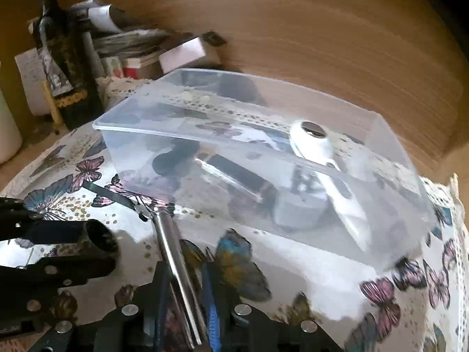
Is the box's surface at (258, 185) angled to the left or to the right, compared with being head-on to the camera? Left.
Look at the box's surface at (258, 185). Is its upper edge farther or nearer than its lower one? Nearer.
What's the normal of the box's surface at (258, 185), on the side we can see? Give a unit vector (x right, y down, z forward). [-0.26, 0.66, -0.71]
